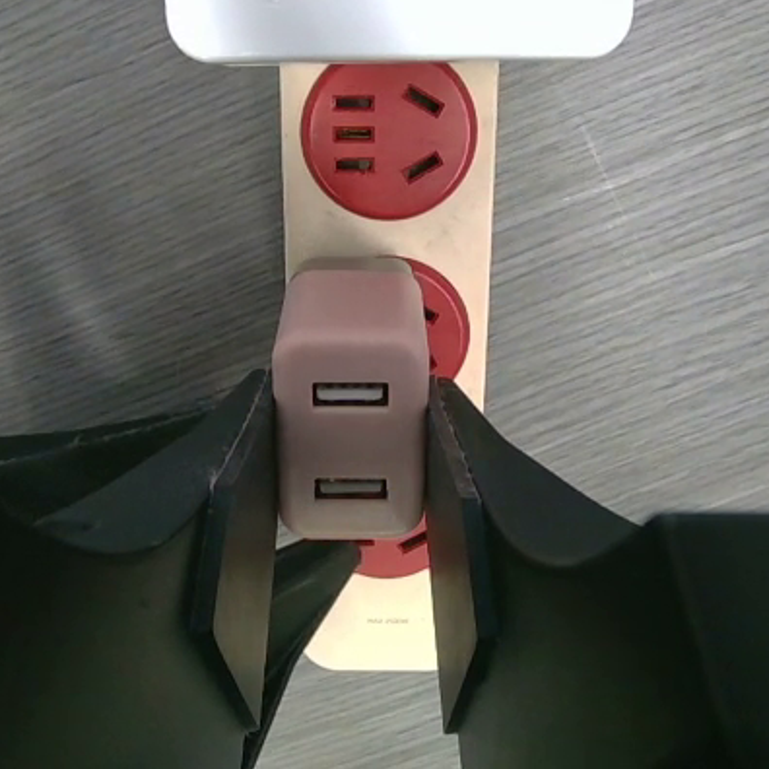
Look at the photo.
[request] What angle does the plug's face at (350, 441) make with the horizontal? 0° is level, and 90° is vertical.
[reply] 7°
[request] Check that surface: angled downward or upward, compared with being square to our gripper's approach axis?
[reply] Up
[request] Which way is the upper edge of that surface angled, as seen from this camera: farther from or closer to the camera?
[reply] Closer
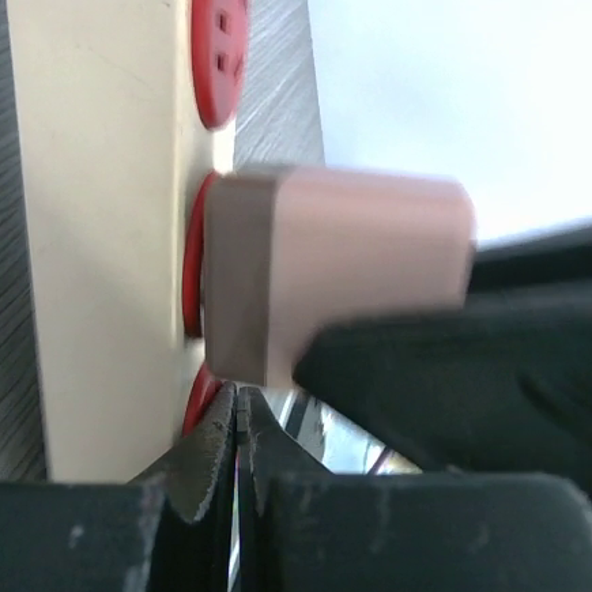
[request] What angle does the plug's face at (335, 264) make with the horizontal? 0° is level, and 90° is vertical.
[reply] 85°
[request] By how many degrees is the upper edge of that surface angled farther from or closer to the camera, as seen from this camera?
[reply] Closer by 14°
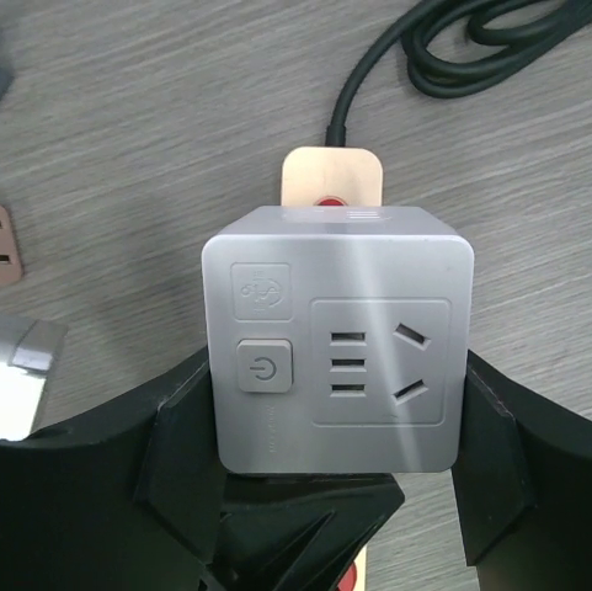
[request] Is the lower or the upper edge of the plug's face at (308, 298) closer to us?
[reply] Upper
